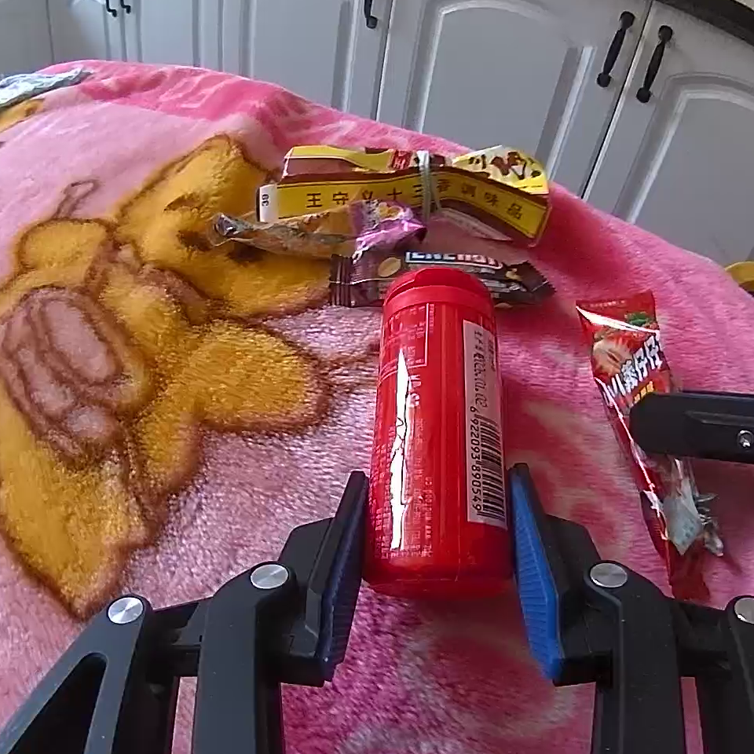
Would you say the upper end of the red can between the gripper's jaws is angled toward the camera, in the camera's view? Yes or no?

no

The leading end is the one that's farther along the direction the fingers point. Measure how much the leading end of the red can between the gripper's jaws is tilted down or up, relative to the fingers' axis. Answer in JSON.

{"direction": "up", "degrees": 39}

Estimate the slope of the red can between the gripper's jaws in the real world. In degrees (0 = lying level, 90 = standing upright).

3°

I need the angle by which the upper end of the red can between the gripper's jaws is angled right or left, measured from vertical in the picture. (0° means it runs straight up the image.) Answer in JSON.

{"direction": "left", "degrees": 1}

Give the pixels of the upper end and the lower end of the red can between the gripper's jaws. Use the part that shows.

<433, 267> and <441, 600>

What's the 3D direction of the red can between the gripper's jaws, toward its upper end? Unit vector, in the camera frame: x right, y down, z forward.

(0.05, -0.82, 0.57)

